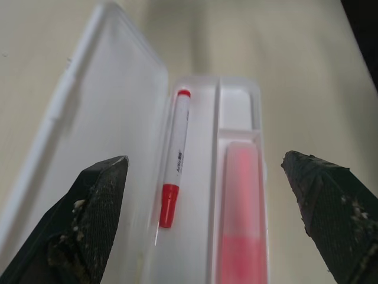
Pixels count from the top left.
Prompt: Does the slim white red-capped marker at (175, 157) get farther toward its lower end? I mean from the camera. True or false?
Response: false

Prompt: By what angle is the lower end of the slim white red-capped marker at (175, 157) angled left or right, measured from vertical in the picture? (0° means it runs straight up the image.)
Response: left by 9 degrees

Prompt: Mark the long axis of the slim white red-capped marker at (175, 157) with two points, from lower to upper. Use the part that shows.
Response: (164, 227) and (185, 89)

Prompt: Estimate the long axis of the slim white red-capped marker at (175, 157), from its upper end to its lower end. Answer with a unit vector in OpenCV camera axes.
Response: x=-0.12, y=0.89, z=-0.43

